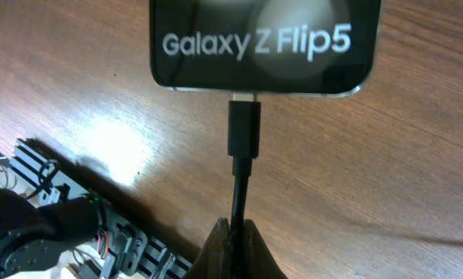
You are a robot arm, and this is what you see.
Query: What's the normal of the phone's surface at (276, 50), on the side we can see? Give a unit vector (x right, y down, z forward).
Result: (-0.37, 0.17, -0.91)
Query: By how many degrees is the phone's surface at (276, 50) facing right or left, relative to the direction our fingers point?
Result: left by 20°
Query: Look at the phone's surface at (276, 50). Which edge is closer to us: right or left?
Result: right
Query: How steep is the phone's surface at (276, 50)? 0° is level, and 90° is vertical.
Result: 10°
